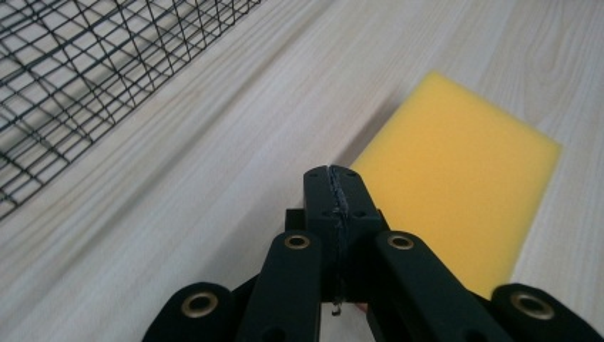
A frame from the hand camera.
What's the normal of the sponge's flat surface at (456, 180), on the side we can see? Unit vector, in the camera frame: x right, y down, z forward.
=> [0.11, -0.42, -0.90]
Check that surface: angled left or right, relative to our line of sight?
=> right
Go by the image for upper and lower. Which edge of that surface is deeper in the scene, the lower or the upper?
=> upper
